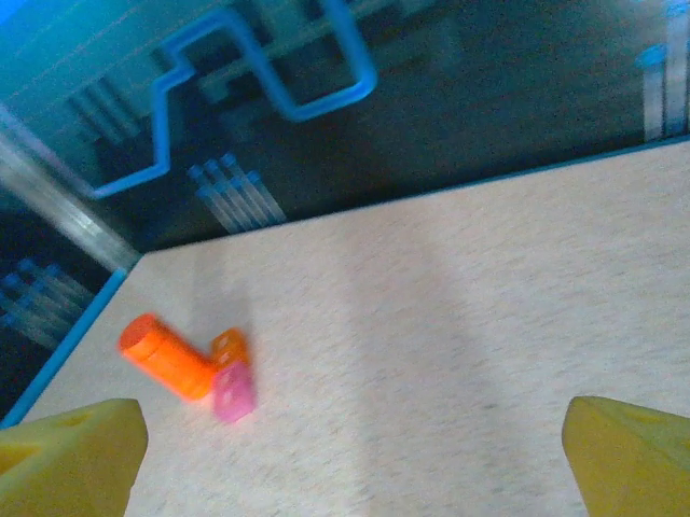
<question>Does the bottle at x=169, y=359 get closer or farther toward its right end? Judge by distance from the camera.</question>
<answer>farther</answer>
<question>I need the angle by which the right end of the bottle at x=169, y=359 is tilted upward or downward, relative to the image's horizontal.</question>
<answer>down by 37 degrees</answer>
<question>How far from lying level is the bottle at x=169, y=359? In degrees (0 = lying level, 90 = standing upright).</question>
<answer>88 degrees</answer>
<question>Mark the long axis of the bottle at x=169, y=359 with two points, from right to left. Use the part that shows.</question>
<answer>x=210, y=390 and x=127, y=327</answer>
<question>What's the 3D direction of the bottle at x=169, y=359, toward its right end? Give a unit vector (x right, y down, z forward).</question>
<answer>(0.47, 0.68, 0.57)</answer>
